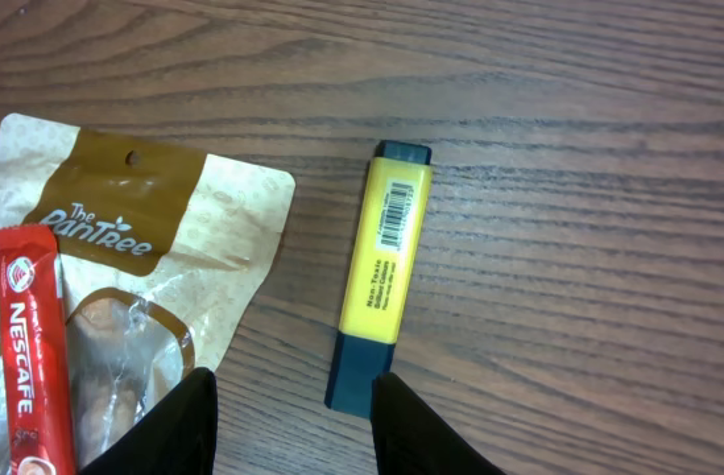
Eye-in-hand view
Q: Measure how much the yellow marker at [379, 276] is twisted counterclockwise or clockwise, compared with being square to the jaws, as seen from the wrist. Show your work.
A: Ends: upper [408, 143]; lower [349, 413]
Axis, lower to upper (right, down, forward): (0.21, -0.98, -0.02)
Fingers: (-0.13, -0.42, 0.90)
Result: 12 degrees CW
